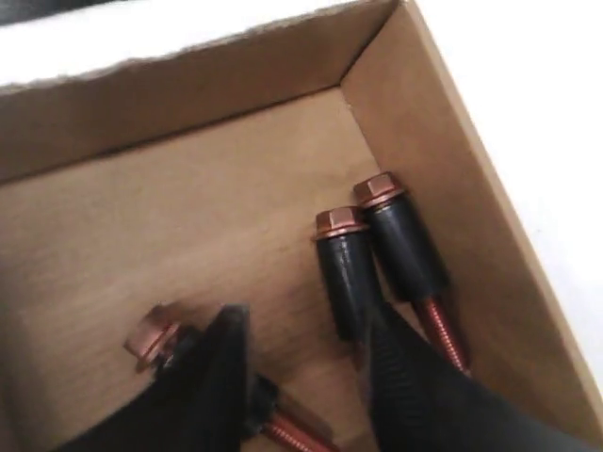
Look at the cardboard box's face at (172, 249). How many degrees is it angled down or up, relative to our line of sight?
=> 6° up
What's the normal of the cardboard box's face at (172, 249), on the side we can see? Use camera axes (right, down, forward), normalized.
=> x=0.27, y=-0.15, z=-0.95
